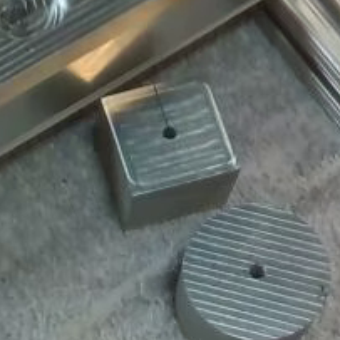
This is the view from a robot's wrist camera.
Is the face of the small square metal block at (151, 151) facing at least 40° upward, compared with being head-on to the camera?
no
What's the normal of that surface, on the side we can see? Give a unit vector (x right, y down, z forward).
x=0.09, y=-0.44, z=-0.89
